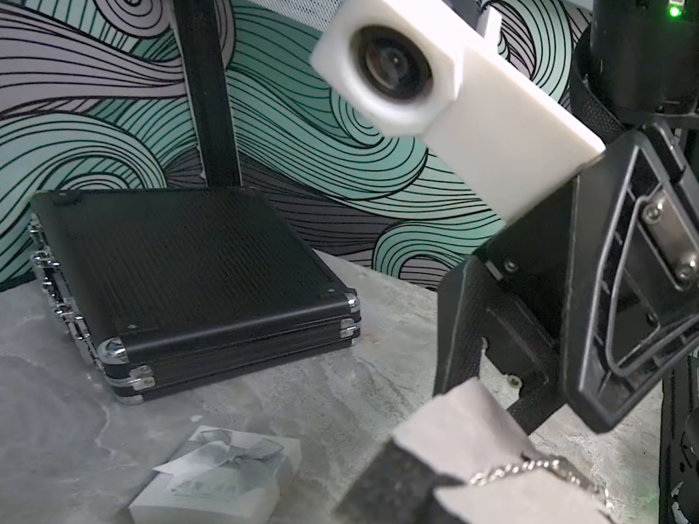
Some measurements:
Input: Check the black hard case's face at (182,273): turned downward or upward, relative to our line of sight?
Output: up
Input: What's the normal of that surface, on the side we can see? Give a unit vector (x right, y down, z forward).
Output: x=0.01, y=-0.87, z=-0.49
